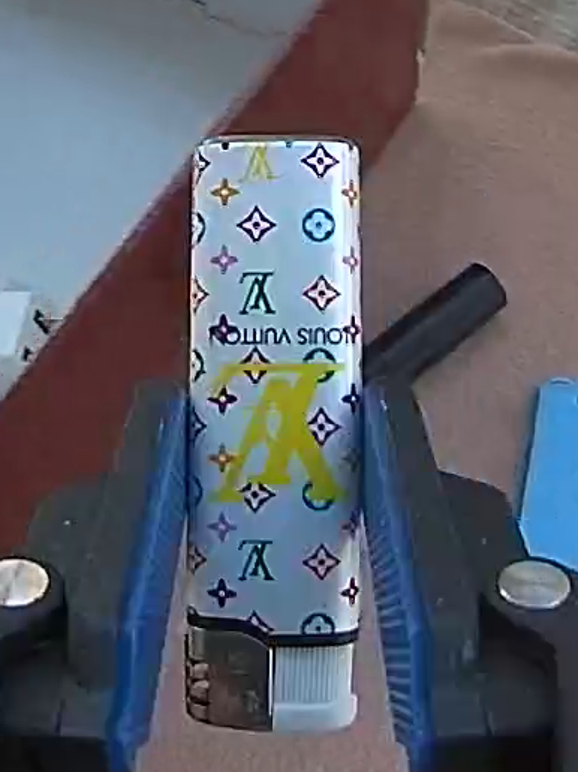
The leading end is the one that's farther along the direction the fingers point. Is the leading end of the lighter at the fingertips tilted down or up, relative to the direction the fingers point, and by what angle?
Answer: Up by 56°
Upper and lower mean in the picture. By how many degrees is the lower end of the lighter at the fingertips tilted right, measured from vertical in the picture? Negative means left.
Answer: 0
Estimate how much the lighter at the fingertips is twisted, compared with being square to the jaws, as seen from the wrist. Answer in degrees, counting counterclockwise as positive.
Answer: 0
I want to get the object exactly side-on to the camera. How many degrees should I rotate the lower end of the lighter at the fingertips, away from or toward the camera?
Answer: Turn it away from the camera by 3°
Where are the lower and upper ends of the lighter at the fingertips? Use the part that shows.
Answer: [273, 731] and [270, 138]
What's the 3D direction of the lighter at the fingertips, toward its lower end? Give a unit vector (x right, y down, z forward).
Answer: (0.01, 0.99, -0.11)
